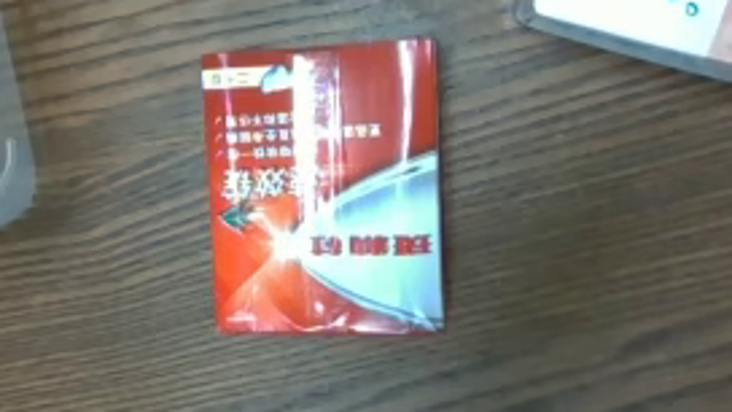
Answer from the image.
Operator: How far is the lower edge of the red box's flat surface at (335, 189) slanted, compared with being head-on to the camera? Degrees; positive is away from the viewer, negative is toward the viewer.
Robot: 6
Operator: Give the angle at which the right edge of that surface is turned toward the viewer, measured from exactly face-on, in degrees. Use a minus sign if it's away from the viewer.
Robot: 6
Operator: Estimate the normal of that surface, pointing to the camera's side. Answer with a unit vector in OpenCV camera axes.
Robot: [-0.07, 0.12, -0.99]
